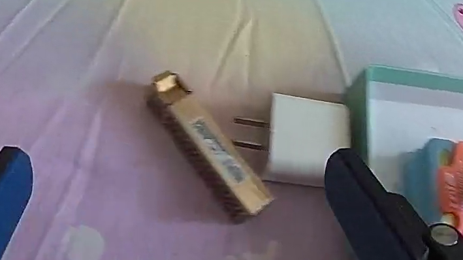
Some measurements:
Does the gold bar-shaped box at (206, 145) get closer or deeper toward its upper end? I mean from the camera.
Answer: Deeper.
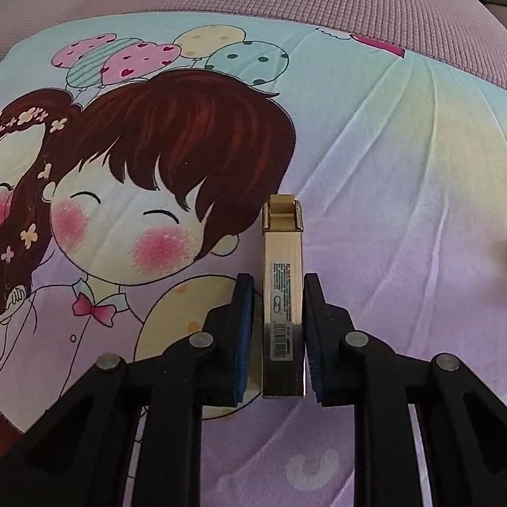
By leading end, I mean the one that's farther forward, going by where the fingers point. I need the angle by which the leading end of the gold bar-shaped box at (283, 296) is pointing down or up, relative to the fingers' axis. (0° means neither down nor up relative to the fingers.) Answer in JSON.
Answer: {"direction": "up", "degrees": 47}
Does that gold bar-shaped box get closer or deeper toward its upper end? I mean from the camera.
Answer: Deeper.
